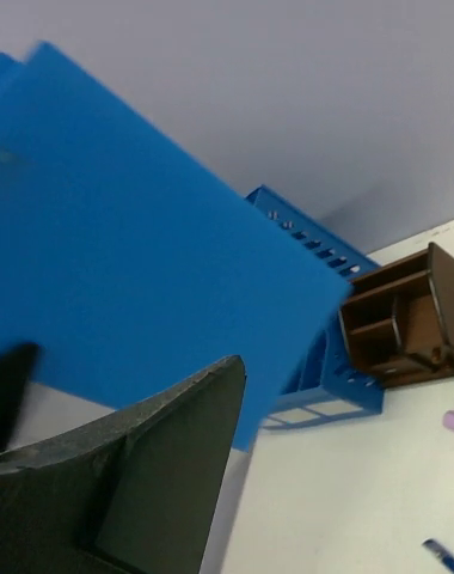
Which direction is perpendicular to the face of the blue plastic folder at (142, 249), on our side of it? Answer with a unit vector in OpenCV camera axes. x=0.35, y=0.15, z=-0.93
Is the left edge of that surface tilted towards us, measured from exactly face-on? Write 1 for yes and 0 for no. 1
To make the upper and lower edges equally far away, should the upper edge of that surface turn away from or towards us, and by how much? turn it 5° away from us
